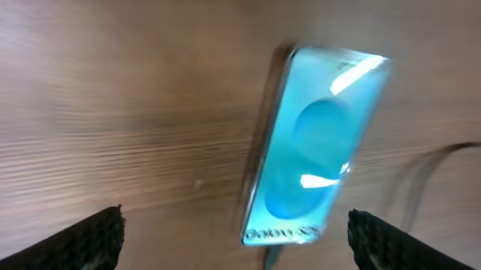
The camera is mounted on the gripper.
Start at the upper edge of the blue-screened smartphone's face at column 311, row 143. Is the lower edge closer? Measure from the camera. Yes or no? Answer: No.
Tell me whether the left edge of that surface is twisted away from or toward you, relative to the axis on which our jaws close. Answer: Toward.
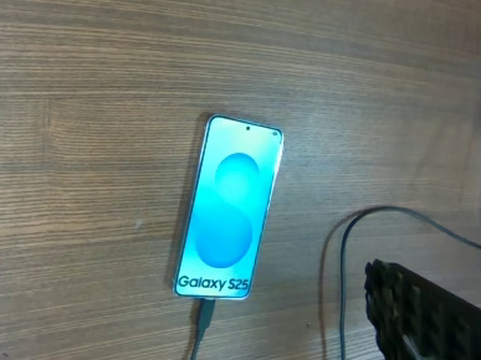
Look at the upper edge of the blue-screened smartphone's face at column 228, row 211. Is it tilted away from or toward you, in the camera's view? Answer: Toward.
